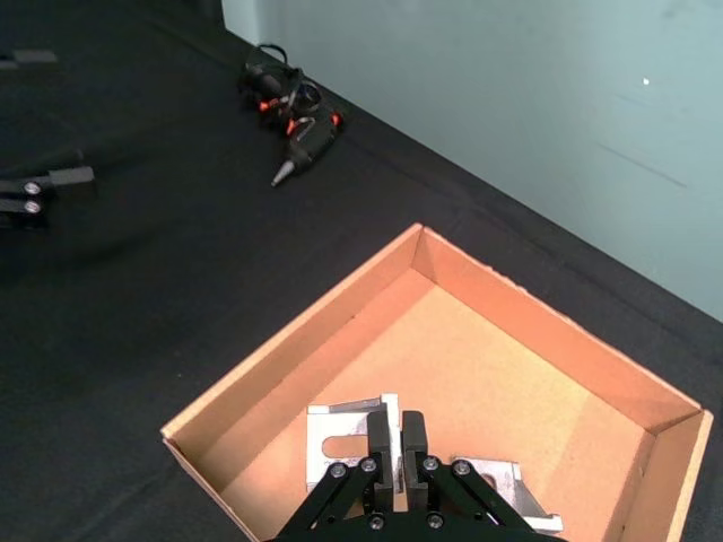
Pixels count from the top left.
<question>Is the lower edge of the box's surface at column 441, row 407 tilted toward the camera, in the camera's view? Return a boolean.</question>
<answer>true</answer>
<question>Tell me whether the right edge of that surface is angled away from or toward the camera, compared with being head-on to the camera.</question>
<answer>away</answer>
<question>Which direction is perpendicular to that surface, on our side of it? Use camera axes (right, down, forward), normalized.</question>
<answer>[0.14, -0.64, -0.75]</answer>
